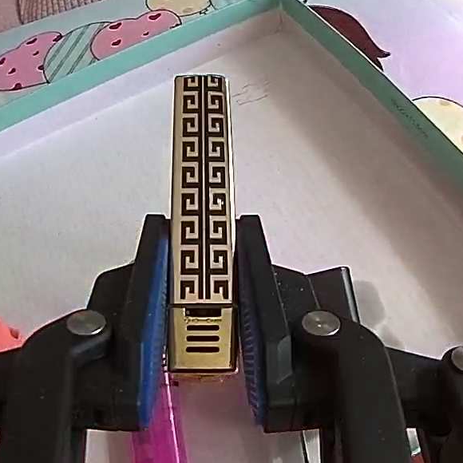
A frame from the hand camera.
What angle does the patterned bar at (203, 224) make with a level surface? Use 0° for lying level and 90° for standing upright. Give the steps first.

Ends: lower (200, 374); upper (206, 73)
Axis, upper to lower (right, down, forward): (0.01, 0.93, -0.36)
Up: (-0.12, -0.50, -0.86)
Result: 9 deg

